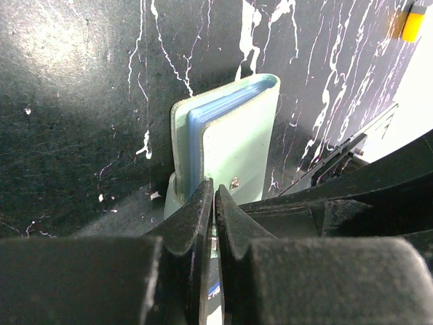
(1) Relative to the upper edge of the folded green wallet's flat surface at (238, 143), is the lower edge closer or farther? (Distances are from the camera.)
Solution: Farther
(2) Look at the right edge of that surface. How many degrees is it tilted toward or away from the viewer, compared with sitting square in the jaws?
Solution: 50 degrees away
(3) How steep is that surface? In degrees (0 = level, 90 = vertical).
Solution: 5 degrees
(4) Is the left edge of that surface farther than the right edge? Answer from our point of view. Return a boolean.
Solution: False
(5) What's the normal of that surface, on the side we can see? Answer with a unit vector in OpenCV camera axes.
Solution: (0.76, 0.38, -0.53)
